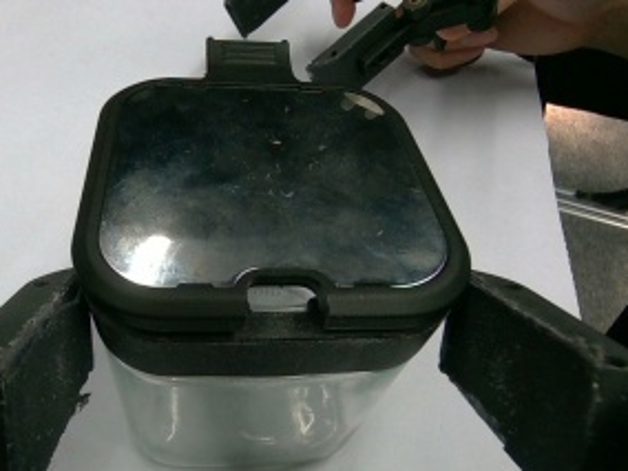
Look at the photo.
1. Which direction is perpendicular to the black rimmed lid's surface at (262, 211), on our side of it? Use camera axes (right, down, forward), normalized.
(0.19, -0.64, -0.74)
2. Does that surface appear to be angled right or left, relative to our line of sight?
Right.
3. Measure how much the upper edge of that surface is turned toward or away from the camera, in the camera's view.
43 deg away from the camera.
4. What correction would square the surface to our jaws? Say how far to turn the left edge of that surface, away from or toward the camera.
Turn it 3 deg away from the camera.
